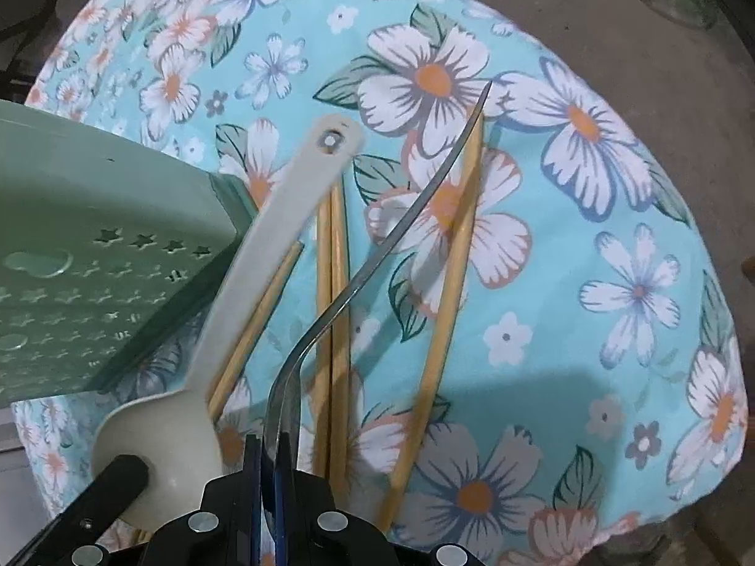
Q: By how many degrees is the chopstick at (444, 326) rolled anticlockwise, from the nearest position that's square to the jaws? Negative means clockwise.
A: -11
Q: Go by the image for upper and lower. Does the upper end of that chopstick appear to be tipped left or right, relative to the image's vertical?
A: right
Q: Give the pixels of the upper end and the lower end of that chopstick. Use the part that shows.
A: (475, 115) and (378, 530)
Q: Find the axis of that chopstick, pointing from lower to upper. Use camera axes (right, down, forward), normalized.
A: x=0.22, y=-0.98, z=0.04
